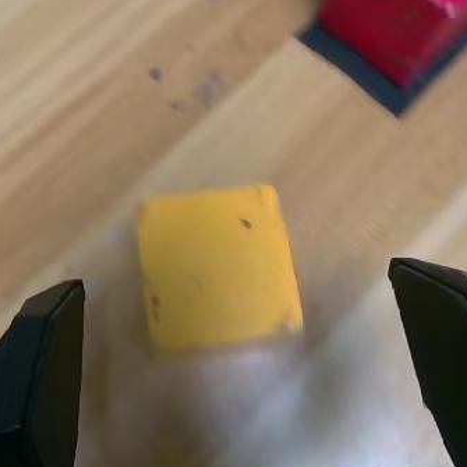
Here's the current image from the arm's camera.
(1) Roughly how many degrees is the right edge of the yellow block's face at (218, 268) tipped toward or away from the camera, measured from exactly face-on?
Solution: Toward by 3 deg
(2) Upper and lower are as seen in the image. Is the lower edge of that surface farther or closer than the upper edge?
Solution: Closer
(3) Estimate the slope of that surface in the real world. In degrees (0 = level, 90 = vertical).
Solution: 9 deg
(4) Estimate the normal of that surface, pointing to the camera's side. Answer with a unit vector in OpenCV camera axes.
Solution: (-0.02, -0.32, -0.95)
